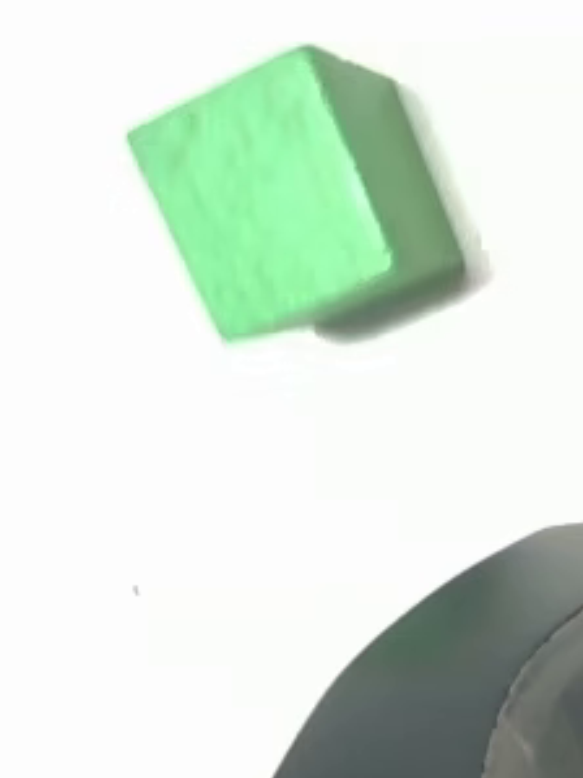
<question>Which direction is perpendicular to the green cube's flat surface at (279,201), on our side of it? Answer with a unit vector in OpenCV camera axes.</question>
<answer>x=-0.42, y=0.13, z=-0.90</answer>
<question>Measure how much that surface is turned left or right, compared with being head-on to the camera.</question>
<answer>left by 25 deg</answer>
